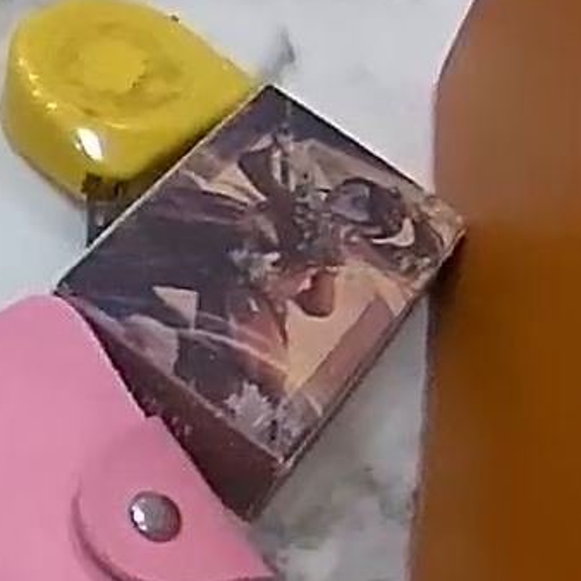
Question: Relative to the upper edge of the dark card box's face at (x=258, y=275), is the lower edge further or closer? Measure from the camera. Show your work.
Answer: Normal (right, down, forward): x=0.32, y=-0.60, z=-0.73
Result: Closer.

